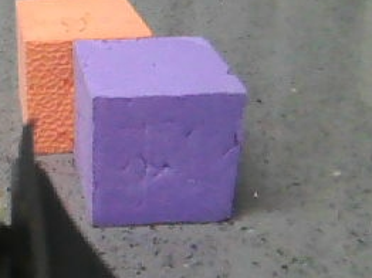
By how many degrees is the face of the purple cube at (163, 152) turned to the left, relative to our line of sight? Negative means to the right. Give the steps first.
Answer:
Normal (right, down, forward): [0.24, 0.48, -0.84]
Result: -15
